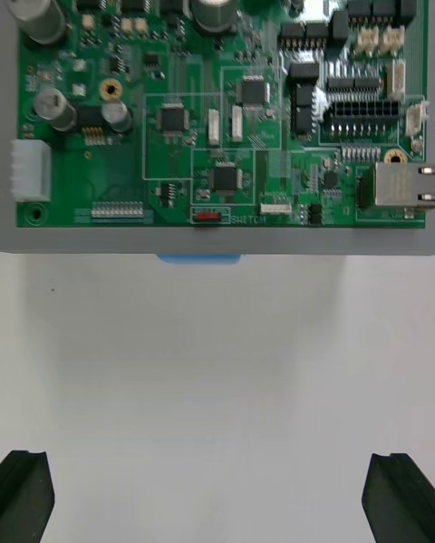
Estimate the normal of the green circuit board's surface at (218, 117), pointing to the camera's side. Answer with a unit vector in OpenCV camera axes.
x=-0.03, y=-0.02, z=-1.00
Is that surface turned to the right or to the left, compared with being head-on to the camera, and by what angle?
2 deg left
